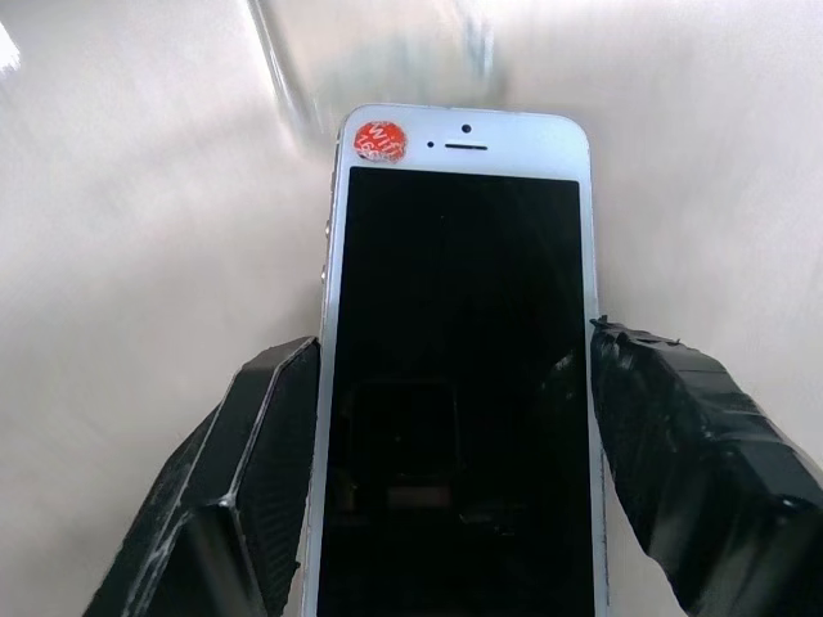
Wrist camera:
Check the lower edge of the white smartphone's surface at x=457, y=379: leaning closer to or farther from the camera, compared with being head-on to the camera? Closer.
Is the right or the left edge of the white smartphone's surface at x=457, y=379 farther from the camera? Right.
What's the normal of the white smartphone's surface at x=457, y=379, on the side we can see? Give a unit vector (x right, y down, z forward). (0.08, -0.28, -0.96)
